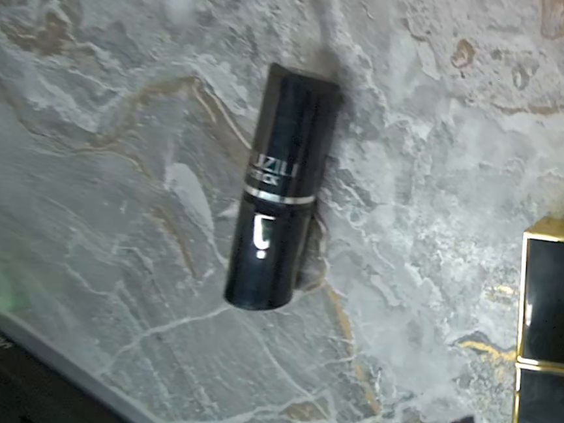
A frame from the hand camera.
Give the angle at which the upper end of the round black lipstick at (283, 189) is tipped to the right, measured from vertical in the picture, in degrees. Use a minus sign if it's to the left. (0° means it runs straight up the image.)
10
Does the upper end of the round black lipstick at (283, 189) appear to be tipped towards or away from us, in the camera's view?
Towards
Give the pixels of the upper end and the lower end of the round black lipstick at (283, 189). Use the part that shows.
(304, 71) and (262, 310)
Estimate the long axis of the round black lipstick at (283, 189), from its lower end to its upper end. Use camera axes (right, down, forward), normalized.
[0.14, -0.93, -0.34]
